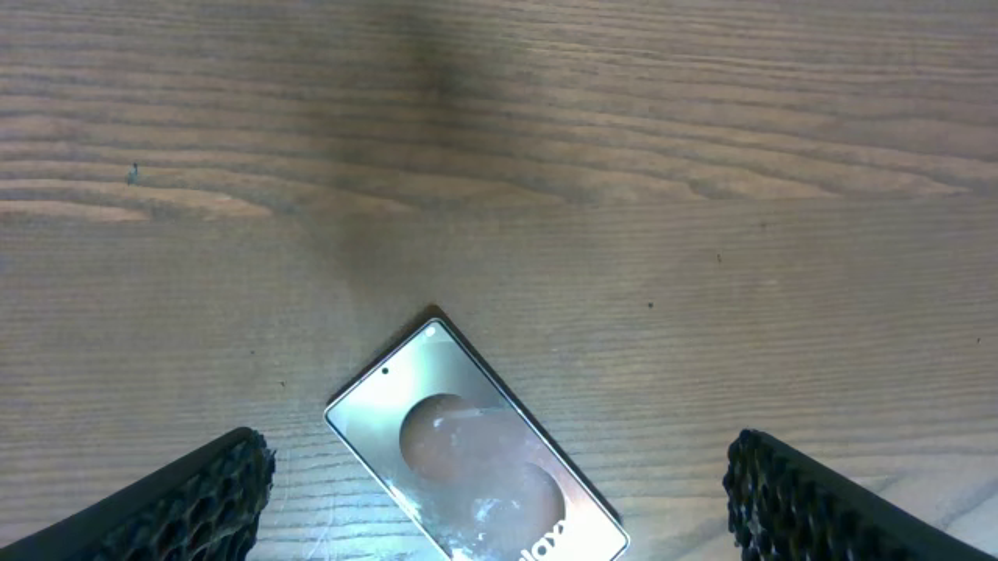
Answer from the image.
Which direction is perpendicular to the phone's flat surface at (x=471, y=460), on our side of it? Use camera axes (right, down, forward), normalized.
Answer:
x=0.11, y=-0.02, z=-0.99
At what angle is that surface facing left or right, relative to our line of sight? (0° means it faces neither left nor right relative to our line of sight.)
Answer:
3° right
